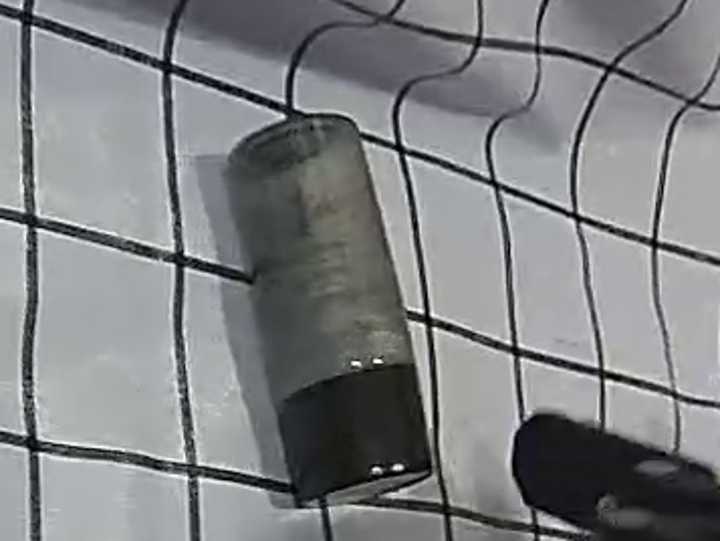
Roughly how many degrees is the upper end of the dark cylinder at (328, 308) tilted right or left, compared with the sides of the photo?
left by 12 deg
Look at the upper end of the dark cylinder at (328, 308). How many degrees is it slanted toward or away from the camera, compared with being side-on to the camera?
away by 15 deg
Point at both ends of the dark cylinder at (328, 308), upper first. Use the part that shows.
(284, 118) and (362, 499)
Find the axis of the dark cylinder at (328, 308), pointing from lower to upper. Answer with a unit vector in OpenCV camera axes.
(-0.23, -0.94, 0.27)
